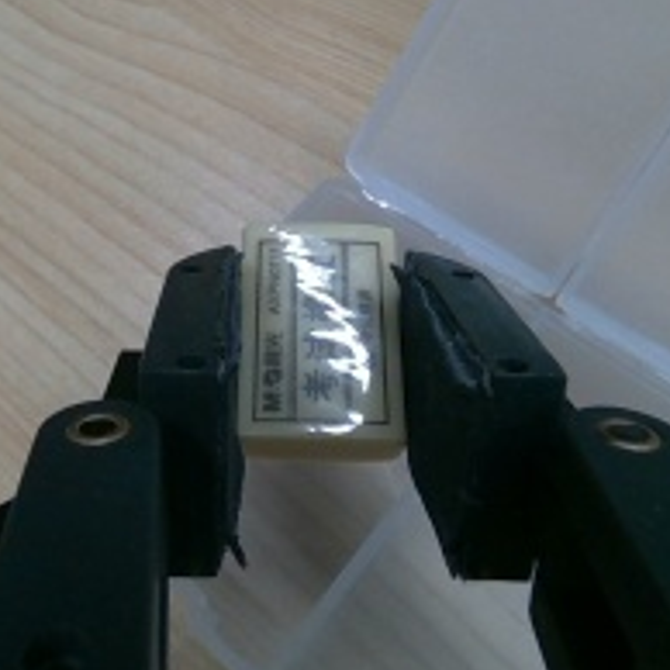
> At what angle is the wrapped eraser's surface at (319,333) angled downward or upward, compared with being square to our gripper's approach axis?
45° up.
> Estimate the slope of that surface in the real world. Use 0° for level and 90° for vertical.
5°.
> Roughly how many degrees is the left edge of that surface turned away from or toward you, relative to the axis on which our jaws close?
2° toward.
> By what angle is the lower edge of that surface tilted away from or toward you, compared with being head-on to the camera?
24° toward.
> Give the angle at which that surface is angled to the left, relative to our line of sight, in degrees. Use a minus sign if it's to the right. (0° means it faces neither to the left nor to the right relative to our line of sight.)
-8
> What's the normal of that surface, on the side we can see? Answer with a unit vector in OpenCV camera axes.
x=0.14, y=-0.41, z=-0.90
